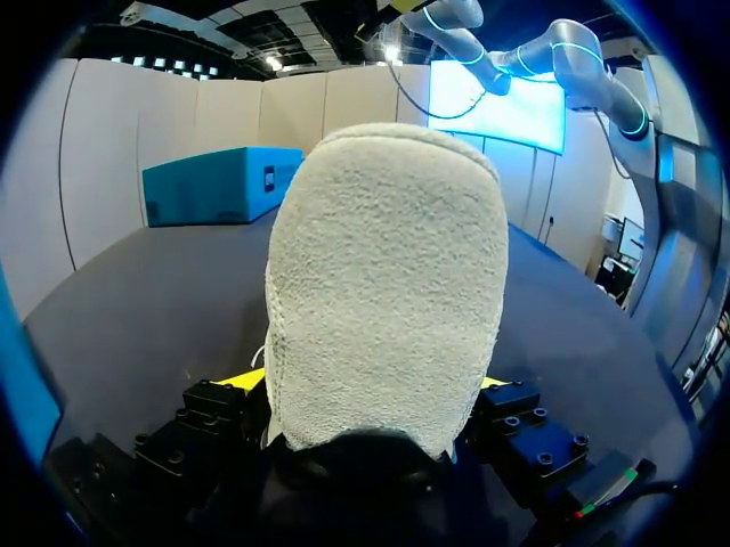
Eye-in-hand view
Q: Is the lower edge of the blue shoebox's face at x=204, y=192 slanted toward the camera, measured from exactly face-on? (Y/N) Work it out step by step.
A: Normal (right, down, forward): x=-0.01, y=0.49, z=-0.87
Result: N
